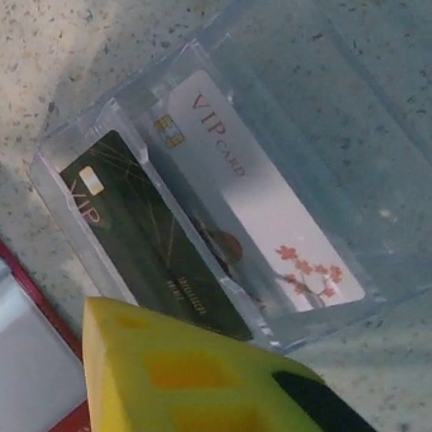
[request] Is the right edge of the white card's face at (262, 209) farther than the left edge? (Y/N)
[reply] N
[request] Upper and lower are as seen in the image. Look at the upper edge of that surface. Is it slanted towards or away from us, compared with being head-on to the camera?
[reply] Towards.
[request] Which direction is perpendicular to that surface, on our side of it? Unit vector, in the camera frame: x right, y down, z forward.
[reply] (-0.33, 0.34, -0.88)
